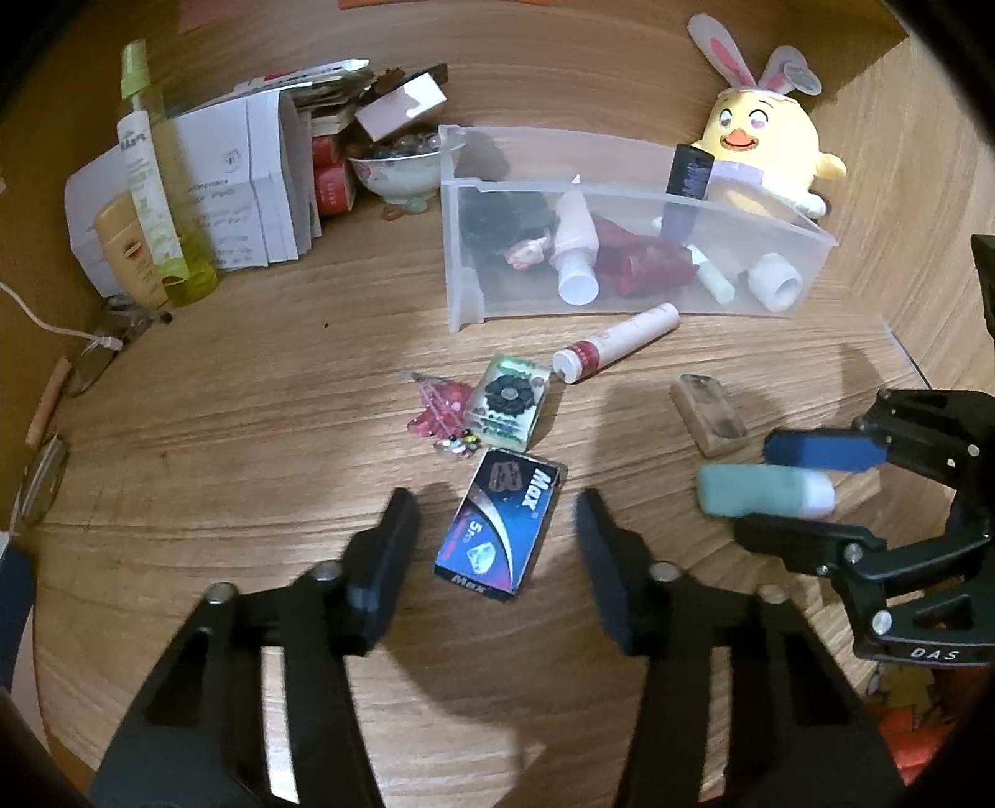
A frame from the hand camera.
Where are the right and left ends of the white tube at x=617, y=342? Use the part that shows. x=677, y=311 and x=555, y=373
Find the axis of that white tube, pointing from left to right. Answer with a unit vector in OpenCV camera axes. x=0.82, y=-0.41, z=0.40
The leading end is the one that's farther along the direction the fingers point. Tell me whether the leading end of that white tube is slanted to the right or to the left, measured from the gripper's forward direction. right
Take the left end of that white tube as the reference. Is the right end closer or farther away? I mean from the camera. farther away
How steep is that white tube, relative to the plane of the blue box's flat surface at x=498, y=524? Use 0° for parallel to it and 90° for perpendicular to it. 2 degrees
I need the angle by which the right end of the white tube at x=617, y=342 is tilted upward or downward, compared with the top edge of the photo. 27 degrees up
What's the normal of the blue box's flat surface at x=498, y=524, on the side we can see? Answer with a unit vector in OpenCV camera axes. x=0.02, y=-0.63, z=-0.77
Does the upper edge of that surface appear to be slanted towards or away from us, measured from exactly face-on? away
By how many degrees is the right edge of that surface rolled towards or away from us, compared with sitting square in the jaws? 0 degrees
